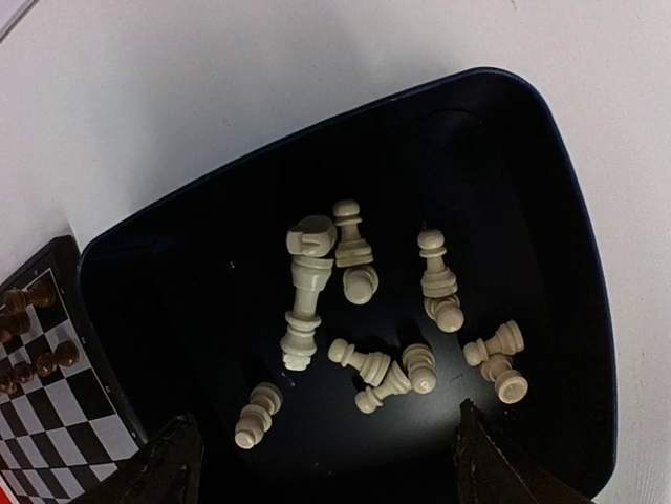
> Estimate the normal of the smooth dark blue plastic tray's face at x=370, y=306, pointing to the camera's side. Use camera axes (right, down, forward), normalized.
(-0.11, 0.11, -0.99)
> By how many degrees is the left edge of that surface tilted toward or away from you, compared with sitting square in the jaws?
Away from me by 8 deg
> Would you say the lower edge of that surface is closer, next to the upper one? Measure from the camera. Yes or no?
No
